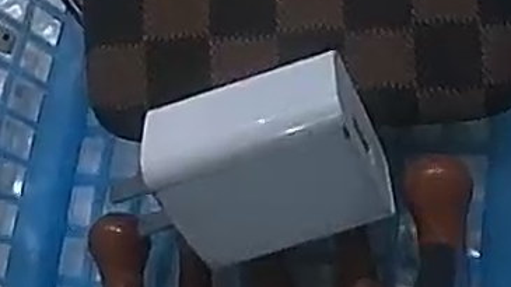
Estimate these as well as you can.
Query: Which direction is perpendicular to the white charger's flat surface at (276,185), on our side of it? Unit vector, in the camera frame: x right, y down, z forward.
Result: x=0.00, y=0.65, z=-0.76
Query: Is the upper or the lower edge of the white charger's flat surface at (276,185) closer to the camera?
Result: the upper edge
